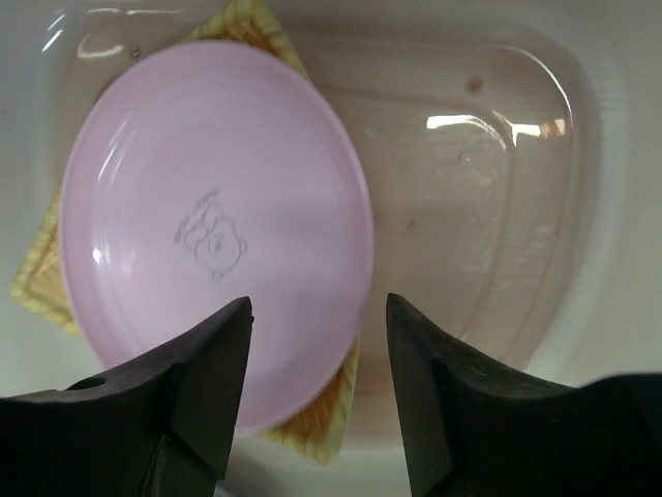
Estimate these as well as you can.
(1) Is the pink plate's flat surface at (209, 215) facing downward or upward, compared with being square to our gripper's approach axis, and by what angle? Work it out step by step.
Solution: Normal (right, down, forward): [-0.26, 0.17, -0.95]
Fingers: [0.00, -0.76, 0.65]
Result: up by 40 deg
